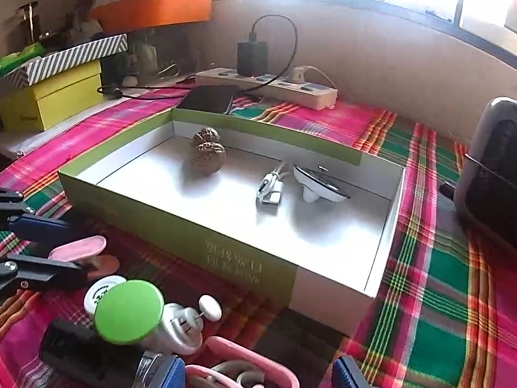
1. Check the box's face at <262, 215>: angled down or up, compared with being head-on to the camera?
up
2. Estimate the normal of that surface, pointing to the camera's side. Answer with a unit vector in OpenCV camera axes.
[0.04, -0.81, -0.58]
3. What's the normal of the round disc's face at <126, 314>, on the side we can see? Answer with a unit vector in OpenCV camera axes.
[0.04, -0.83, -0.55]
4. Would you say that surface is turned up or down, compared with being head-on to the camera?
up
